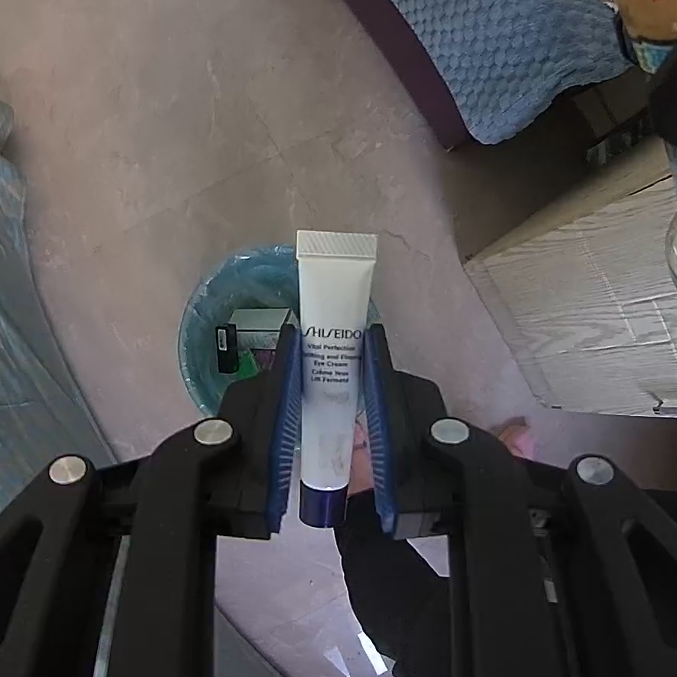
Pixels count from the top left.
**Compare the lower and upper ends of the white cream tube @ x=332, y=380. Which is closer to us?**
upper

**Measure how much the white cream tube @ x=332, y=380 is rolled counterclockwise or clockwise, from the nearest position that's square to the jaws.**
clockwise by 4°

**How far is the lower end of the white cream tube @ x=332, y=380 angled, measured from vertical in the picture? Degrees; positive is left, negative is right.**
4

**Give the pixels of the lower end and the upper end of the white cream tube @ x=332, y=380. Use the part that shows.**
x=321, y=526 and x=342, y=232

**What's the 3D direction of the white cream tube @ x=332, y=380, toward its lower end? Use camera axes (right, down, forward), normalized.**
x=-0.07, y=0.97, z=0.23

